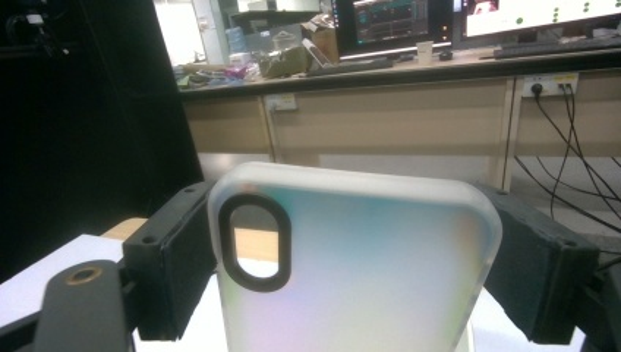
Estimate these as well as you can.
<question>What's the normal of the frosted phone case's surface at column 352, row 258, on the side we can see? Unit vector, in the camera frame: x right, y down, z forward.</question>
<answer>x=-0.11, y=0.39, z=-0.91</answer>
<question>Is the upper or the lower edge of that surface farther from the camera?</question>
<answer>Lower</answer>
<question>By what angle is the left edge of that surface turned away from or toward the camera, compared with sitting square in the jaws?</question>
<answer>Away by 7°</answer>
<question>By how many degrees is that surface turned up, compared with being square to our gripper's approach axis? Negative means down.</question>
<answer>-5</answer>
